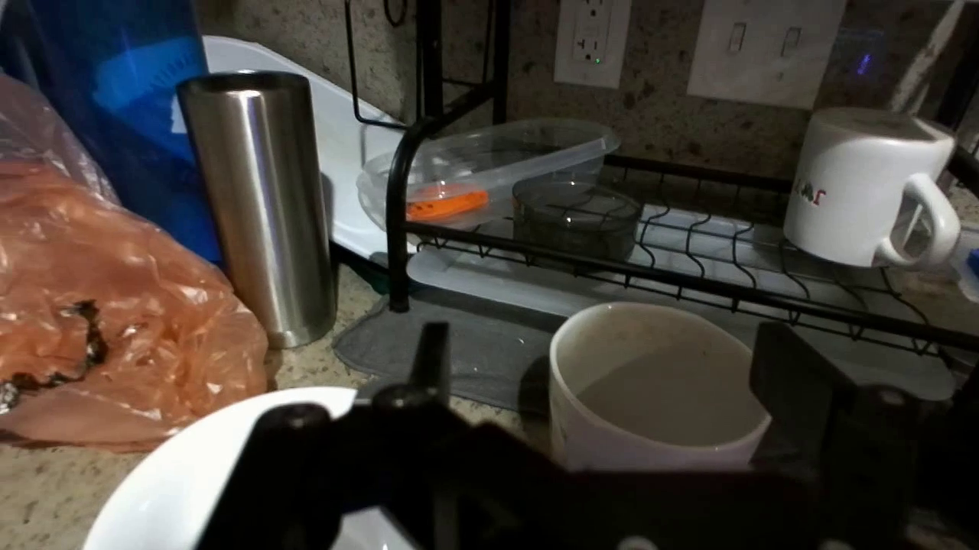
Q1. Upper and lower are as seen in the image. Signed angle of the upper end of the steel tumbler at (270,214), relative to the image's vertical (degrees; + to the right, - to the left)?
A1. -12

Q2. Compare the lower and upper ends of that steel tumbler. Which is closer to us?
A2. the upper end

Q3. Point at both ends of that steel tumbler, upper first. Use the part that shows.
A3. (238,72) and (299,345)

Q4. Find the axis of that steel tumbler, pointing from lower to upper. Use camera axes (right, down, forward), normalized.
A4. x=0.00, y=-0.86, z=-0.51

